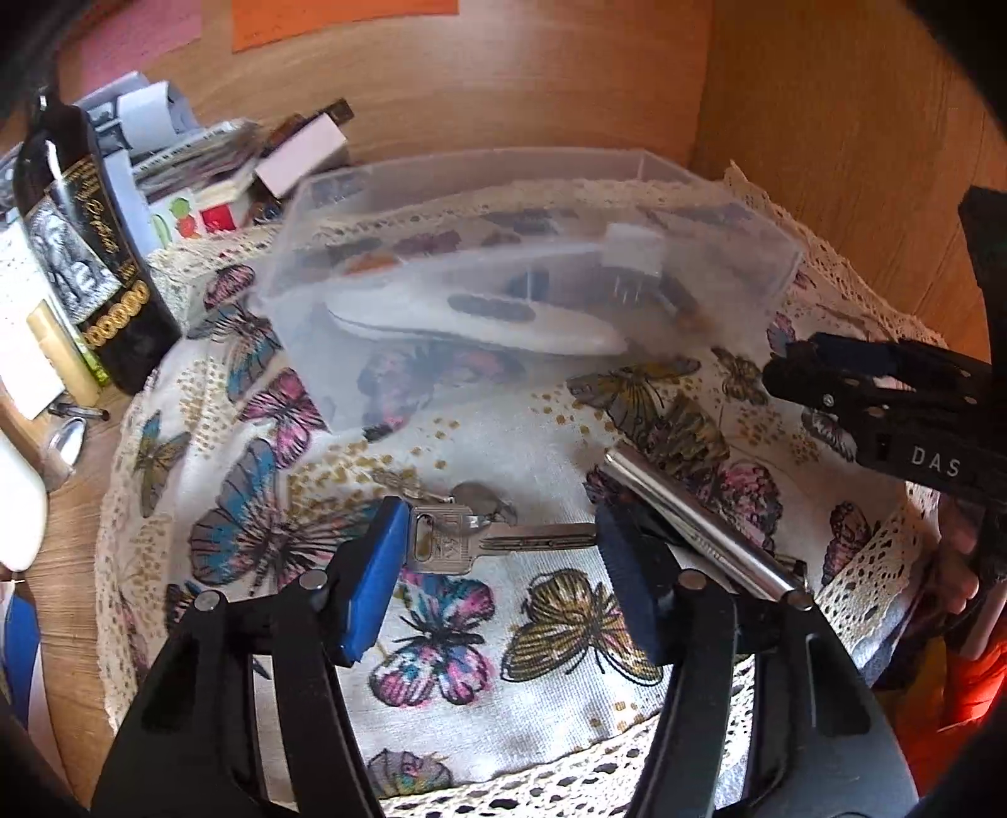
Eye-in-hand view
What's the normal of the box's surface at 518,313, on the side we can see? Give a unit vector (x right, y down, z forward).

x=0.31, y=0.78, z=-0.54

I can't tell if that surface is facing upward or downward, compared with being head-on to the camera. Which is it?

Down.

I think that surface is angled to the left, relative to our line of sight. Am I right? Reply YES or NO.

NO

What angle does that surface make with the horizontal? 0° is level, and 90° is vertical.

86°.

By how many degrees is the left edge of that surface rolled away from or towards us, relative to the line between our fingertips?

Towards by 18°.

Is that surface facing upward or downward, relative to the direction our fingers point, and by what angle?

Down by 39°.

